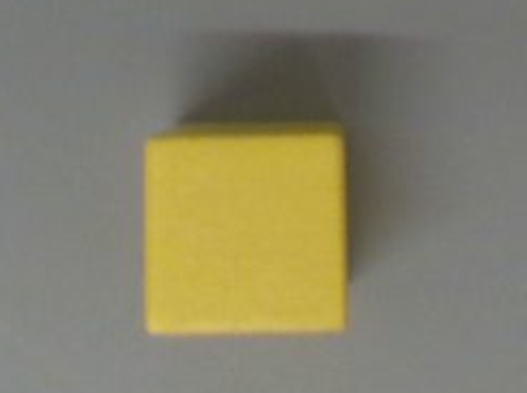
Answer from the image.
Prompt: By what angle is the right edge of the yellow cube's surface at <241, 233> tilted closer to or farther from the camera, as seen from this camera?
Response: Closer to the camera by 5 degrees.

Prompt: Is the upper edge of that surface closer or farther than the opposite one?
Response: Closer.

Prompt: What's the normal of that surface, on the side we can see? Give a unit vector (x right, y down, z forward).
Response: [-0.06, 0.13, -0.99]

